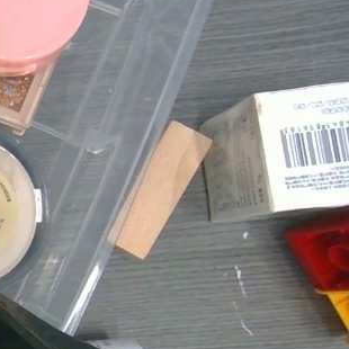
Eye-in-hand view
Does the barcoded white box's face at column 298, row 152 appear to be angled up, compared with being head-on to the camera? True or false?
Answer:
True.
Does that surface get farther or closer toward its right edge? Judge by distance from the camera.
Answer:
Farther.
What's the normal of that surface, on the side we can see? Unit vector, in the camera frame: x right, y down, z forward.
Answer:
[0.44, -0.21, -0.87]
